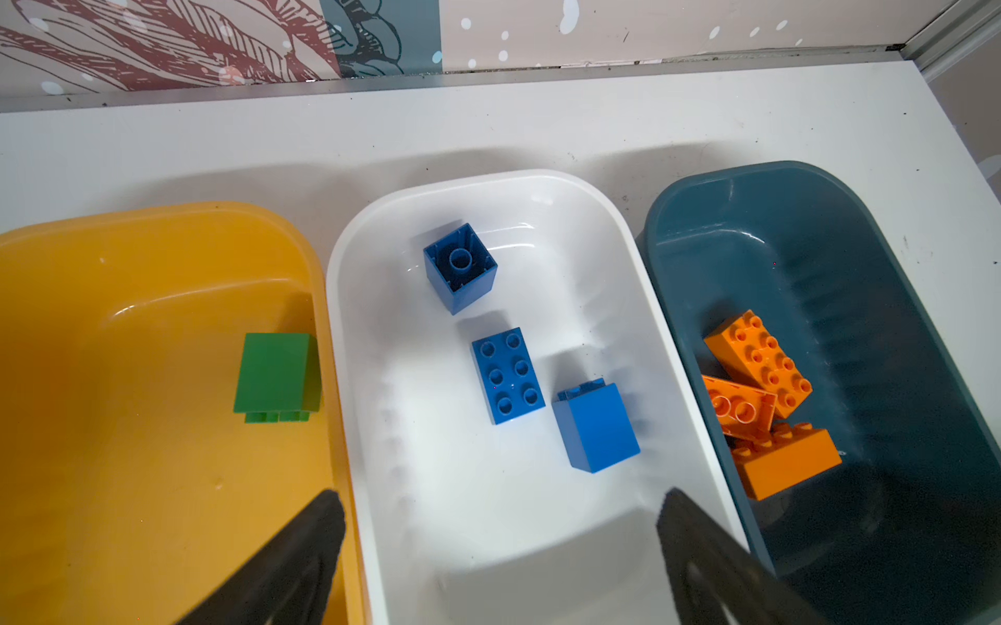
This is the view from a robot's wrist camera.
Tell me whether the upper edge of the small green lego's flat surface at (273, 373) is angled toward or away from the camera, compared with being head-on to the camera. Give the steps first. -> Normal (right, down, forward): x=0.15, y=-0.27, z=-0.95
Result: away from the camera
